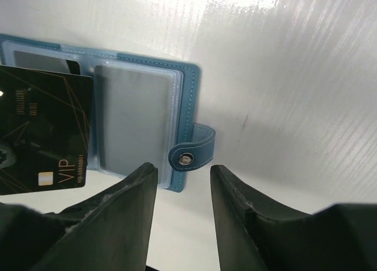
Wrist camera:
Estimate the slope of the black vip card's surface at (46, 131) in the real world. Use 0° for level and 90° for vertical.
45 degrees
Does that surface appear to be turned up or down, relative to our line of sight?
down
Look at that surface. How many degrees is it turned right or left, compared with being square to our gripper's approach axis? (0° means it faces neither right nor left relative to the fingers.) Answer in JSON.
{"direction": "right", "degrees": 38}
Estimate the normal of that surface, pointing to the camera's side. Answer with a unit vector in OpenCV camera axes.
[0.58, 0.34, -0.74]
